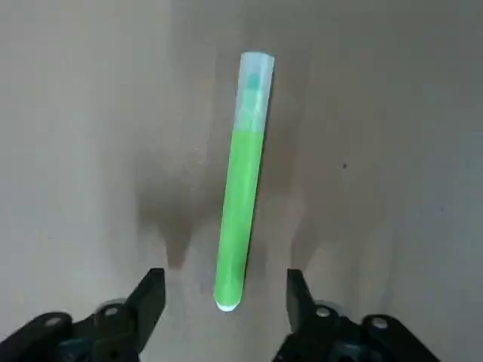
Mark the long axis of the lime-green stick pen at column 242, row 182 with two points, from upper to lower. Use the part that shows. column 258, row 52 and column 225, row 311
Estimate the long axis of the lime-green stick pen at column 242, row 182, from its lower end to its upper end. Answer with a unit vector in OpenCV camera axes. [0.12, -0.97, -0.22]
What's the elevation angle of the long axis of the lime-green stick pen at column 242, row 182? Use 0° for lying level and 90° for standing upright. 1 degree
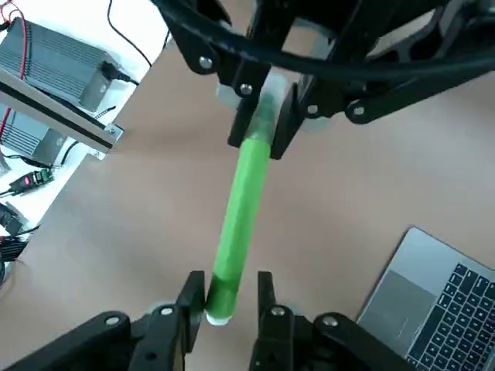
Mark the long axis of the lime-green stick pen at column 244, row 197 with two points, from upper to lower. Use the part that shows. column 273, row 73 and column 215, row 324
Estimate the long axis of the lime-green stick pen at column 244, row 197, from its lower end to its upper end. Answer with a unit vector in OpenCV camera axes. [0.23, -0.97, 0.10]
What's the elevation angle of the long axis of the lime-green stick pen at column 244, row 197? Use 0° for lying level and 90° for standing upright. 3 degrees
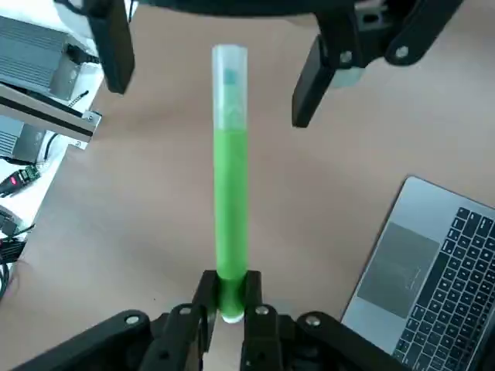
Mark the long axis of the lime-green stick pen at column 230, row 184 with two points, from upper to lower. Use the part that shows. column 229, row 45 and column 232, row 322
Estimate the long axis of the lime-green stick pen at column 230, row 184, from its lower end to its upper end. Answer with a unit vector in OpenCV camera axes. [0.00, -0.98, -0.21]
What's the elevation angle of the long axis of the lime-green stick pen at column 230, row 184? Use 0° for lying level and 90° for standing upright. 16 degrees
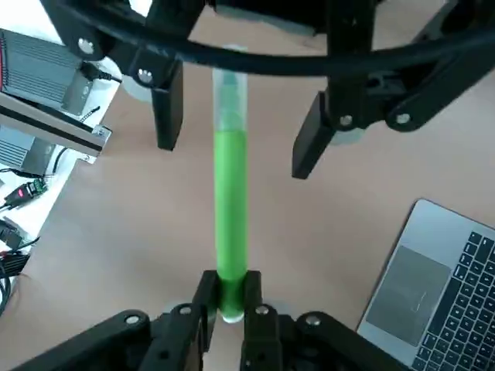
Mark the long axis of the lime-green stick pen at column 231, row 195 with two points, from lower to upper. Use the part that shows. column 232, row 322 and column 230, row 70
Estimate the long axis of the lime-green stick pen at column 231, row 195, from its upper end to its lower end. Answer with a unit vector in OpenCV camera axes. [-0.01, 0.94, 0.34]
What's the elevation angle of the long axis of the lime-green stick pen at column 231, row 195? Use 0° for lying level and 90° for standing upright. 26 degrees
